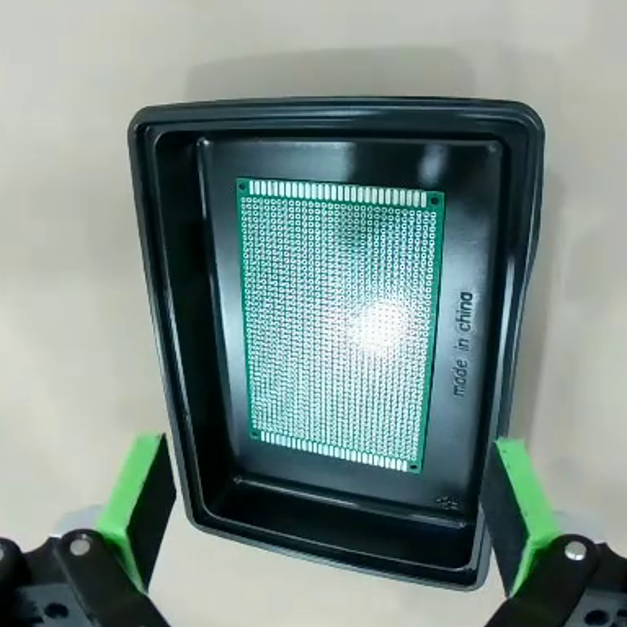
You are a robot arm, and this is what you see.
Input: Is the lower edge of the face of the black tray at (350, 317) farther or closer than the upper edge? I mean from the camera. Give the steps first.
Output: Normal (right, down, forward): (-0.34, 0.38, -0.86)
Result: Farther
